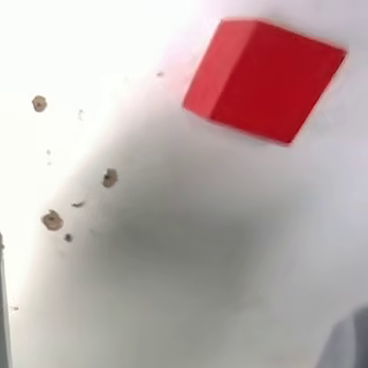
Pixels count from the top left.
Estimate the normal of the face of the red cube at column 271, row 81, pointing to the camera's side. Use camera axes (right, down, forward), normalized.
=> x=0.25, y=0.32, z=-0.91
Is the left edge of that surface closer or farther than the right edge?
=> closer
